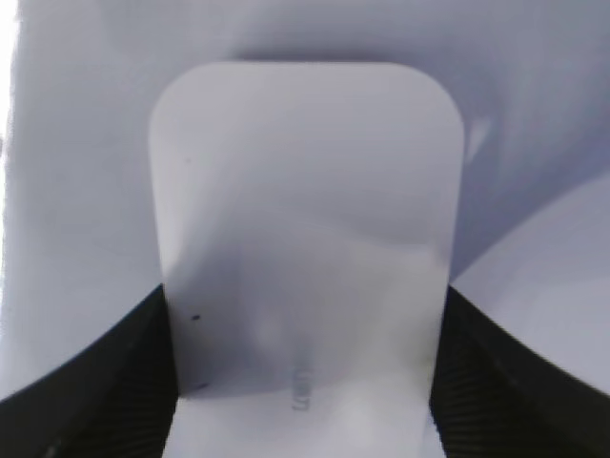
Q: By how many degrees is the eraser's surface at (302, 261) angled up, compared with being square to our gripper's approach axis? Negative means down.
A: 4
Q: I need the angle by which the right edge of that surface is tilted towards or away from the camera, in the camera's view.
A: Towards by 2 degrees
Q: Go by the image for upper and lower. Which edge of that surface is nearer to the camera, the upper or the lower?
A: Upper
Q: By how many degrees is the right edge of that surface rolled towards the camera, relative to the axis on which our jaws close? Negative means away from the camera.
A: 2
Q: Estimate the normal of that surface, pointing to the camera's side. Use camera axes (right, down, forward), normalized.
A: [-0.02, 0.38, -0.92]
